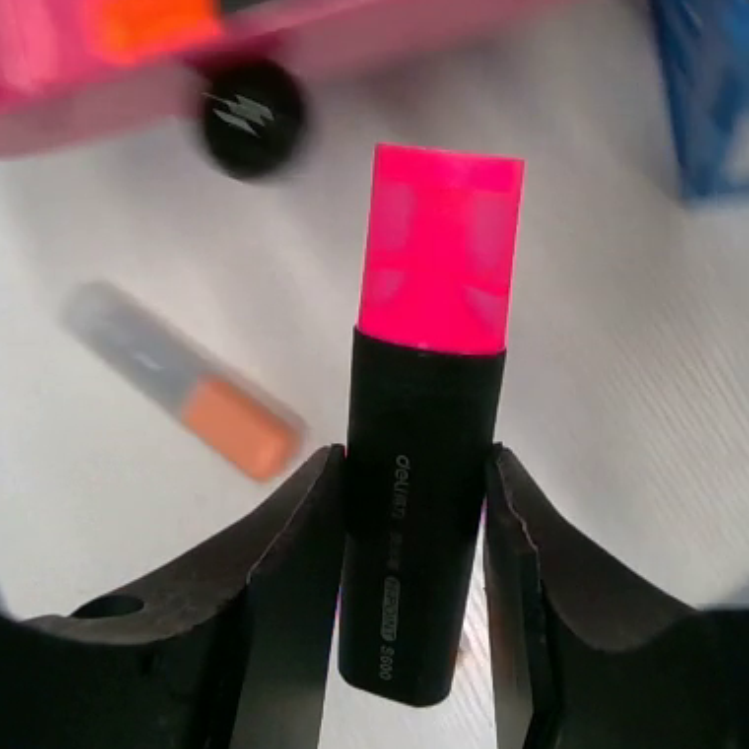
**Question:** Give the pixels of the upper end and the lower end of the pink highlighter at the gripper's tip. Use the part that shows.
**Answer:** (450, 152) and (395, 703)

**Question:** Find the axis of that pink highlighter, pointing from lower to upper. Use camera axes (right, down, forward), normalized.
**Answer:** (0.08, -0.97, -0.24)

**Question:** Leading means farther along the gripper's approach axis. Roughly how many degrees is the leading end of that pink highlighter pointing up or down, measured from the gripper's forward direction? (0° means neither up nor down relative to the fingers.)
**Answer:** up by 53°

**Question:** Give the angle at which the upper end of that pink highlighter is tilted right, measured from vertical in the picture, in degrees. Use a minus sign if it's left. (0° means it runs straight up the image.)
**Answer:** 6

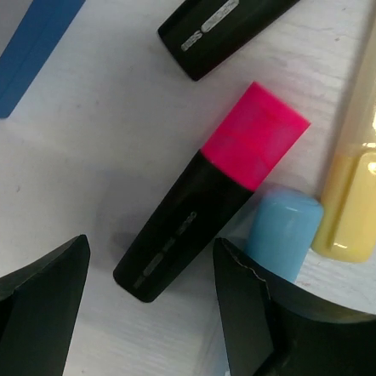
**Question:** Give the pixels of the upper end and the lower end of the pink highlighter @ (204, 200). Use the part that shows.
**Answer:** (285, 103) and (127, 292)

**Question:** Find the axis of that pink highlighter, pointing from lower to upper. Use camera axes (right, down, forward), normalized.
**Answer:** (0.59, -0.74, -0.32)

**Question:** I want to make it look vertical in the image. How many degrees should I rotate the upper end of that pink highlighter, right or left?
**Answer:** turn it left by 40°

